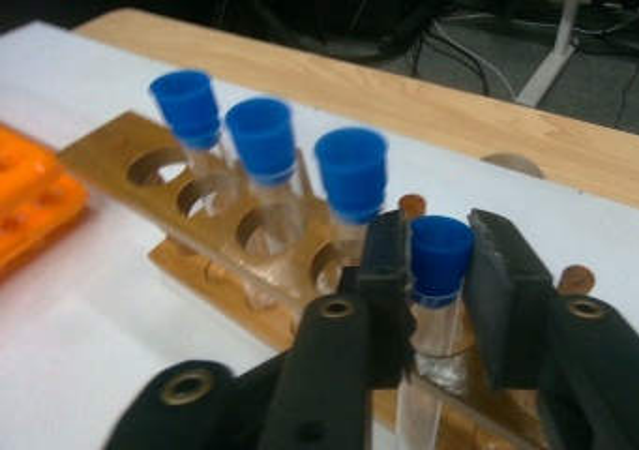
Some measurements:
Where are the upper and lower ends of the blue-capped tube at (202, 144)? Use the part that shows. (173, 72) and (228, 210)
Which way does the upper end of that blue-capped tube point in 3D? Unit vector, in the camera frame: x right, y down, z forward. (-0.11, -0.67, -0.74)
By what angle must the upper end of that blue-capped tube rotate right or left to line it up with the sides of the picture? turn it 22° right
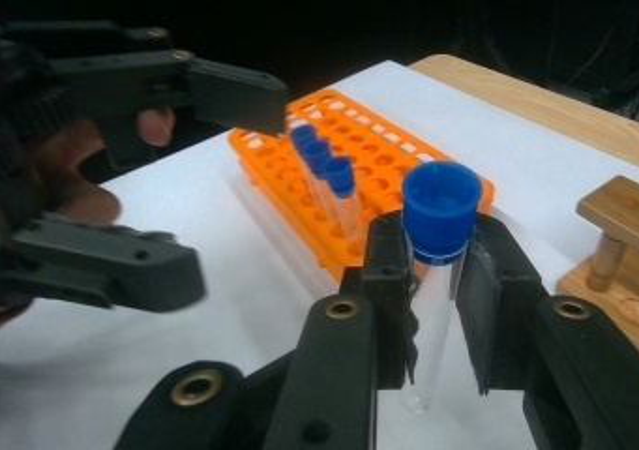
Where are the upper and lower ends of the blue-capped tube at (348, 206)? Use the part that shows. (336, 157) and (360, 254)
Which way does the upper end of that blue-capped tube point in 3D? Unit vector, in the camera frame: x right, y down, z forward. (-0.21, -0.59, -0.78)
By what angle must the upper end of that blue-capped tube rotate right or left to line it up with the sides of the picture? turn it 14° right
